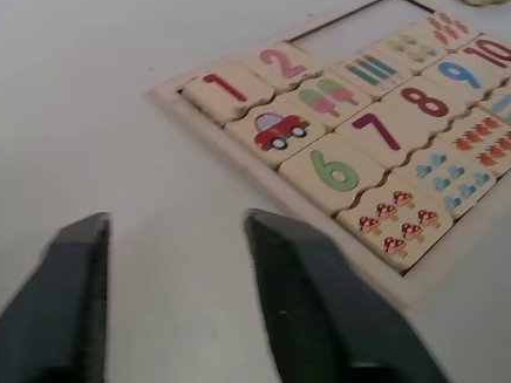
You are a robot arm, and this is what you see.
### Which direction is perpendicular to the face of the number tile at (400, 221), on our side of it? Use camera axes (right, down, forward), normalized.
x=0.28, y=-0.62, z=-0.73

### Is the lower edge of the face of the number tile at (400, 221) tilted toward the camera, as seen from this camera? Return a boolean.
True

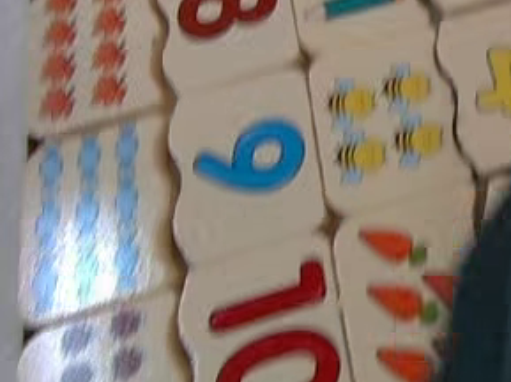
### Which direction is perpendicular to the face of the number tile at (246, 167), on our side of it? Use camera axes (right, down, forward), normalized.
x=-0.40, y=-0.27, z=-0.87

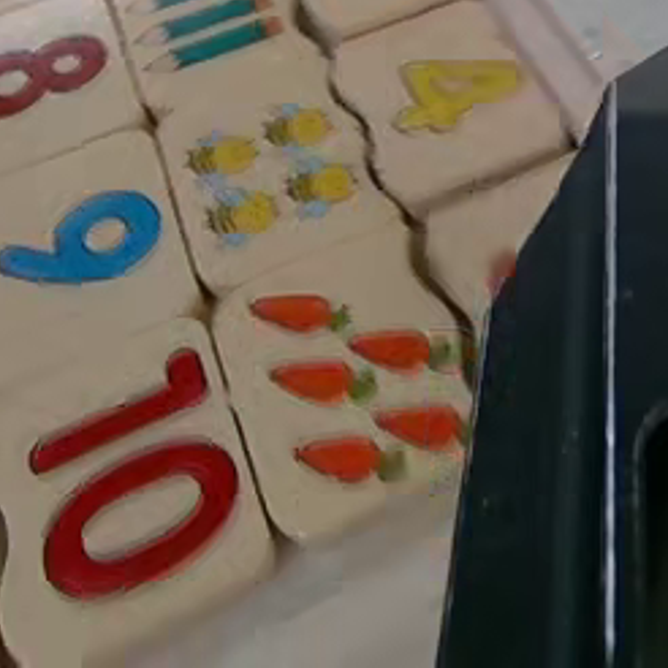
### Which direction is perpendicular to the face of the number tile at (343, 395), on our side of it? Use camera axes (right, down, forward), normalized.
x=-0.18, y=-0.49, z=-0.85

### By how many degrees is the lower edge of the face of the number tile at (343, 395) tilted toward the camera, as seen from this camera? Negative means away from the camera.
27

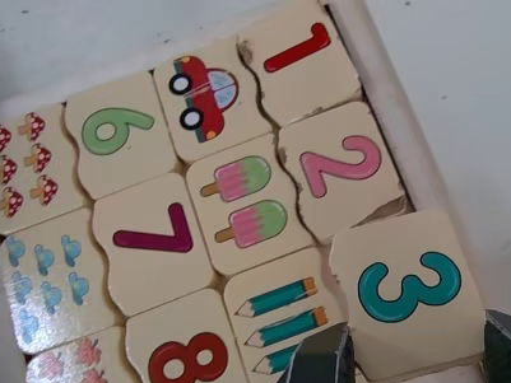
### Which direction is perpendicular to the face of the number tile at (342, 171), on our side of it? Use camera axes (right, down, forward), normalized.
x=-0.27, y=-0.38, z=-0.89

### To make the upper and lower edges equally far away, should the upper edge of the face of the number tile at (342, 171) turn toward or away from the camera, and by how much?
Turn it toward the camera by 25°.

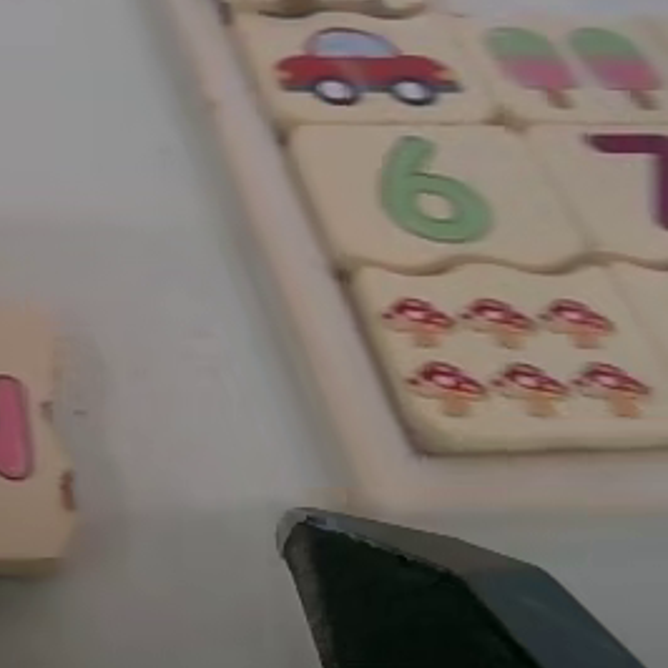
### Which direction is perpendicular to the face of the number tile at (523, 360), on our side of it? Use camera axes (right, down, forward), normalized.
x=0.41, y=-0.58, z=-0.70

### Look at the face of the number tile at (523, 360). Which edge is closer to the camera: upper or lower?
Lower.

